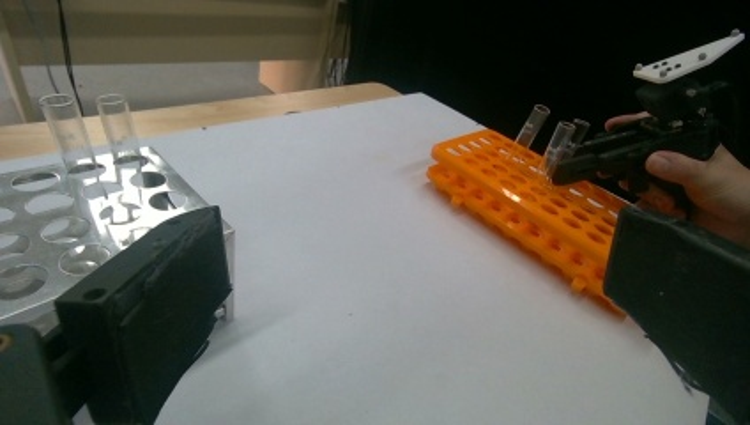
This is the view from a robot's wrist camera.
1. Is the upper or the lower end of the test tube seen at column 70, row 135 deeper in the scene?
Lower.
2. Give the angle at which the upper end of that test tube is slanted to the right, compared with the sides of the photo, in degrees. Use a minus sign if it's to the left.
-22
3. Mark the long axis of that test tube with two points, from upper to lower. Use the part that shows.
column 54, row 95 and column 84, row 172
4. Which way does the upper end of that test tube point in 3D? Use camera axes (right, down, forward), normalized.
(0.13, -0.78, -0.61)
